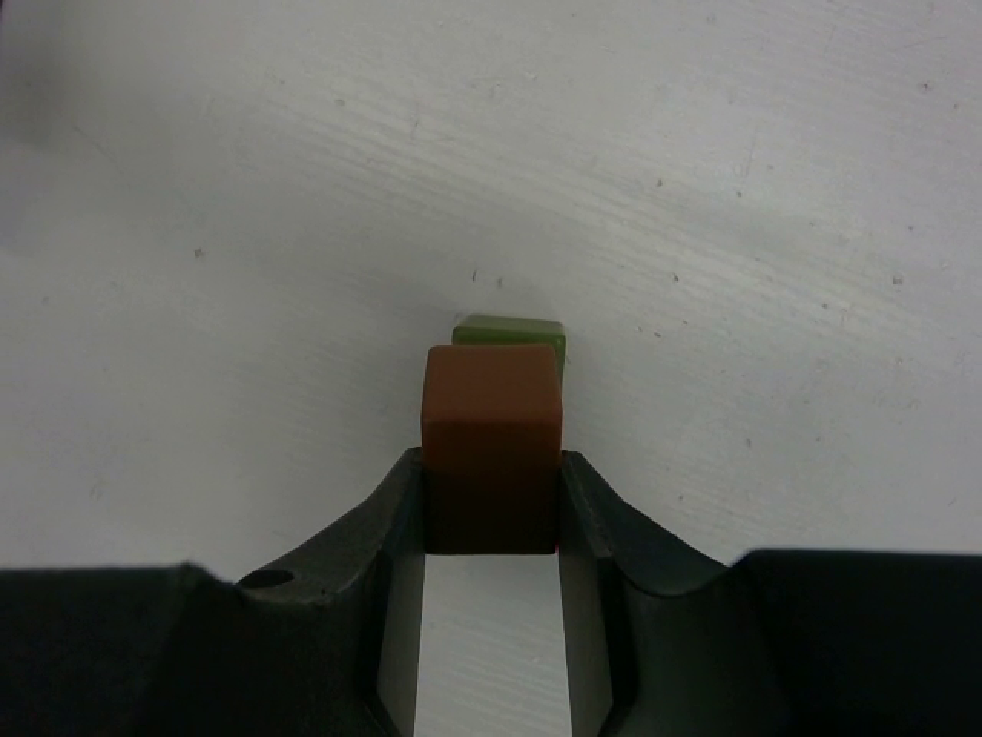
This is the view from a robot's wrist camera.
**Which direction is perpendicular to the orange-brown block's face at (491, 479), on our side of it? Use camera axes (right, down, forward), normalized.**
[-0.04, 0.35, -0.94]

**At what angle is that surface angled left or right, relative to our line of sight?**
2 degrees left

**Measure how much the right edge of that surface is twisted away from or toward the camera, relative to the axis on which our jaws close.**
1 degree toward the camera

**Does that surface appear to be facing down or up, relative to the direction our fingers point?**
up

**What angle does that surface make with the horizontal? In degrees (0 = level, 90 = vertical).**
10 degrees

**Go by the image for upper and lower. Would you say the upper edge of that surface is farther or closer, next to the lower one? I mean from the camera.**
closer

